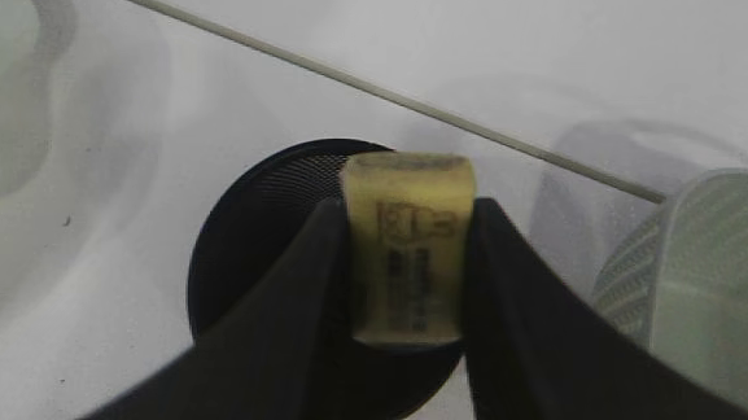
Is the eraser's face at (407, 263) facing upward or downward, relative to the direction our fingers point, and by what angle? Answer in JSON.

{"direction": "up", "degrees": 5}

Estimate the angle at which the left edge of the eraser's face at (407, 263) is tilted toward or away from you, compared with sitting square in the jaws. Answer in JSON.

{"direction": "none", "degrees": 0}

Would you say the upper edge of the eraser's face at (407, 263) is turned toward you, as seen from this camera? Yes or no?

yes

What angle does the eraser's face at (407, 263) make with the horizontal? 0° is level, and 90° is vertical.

49°

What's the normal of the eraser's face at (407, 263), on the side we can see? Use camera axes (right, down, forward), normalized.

(-0.02, 0.51, -0.86)

